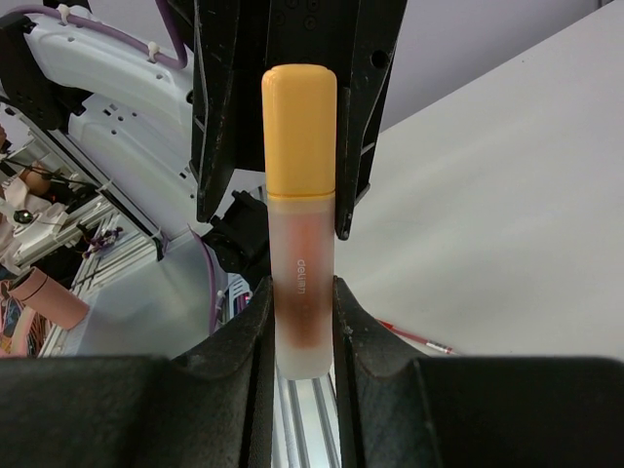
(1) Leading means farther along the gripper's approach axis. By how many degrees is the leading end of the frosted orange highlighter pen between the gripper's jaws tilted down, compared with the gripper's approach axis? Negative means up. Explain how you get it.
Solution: Ends: upper x=302, y=64; lower x=302, y=378
Axis, lower to upper (right, down, forward): [0.01, -0.94, -0.33]
Fingers: [-0.01, -0.76, 0.65]
Result: -60
